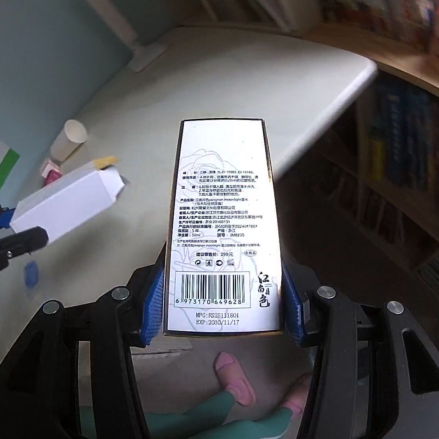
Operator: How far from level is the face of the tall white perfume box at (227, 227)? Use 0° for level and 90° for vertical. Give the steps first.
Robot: Normal (right, down, forward): [-0.02, -0.36, -0.93]
Up: [-0.45, -0.37, -0.81]
Result: 25°
